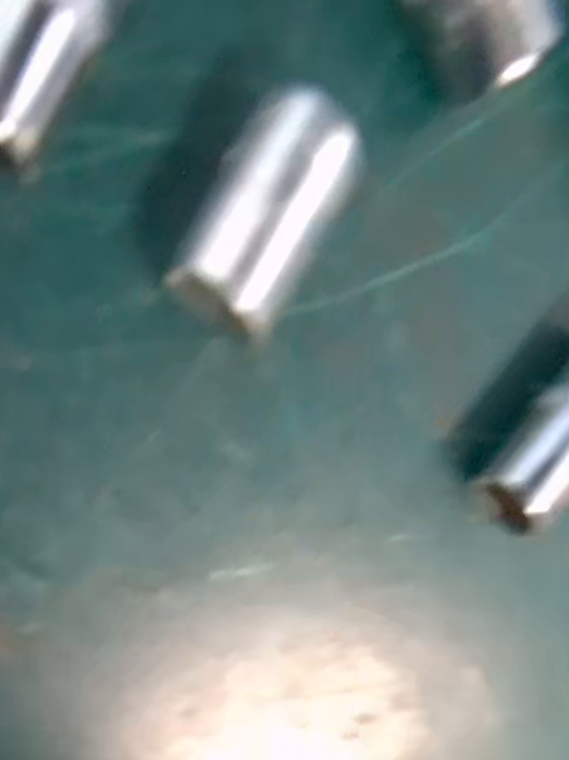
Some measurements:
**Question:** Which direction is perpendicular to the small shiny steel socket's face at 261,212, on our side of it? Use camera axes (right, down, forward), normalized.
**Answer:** x=0.41, y=0.01, z=-0.91

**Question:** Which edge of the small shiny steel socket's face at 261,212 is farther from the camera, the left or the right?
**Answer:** right

